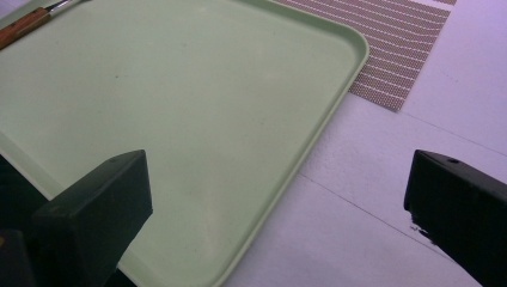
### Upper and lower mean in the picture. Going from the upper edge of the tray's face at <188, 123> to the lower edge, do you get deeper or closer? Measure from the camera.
Closer.

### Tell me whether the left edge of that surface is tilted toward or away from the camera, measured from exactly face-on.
Away.

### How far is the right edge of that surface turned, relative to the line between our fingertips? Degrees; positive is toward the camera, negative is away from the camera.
5

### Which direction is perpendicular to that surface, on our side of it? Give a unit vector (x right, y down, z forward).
(-0.08, -0.49, -0.87)

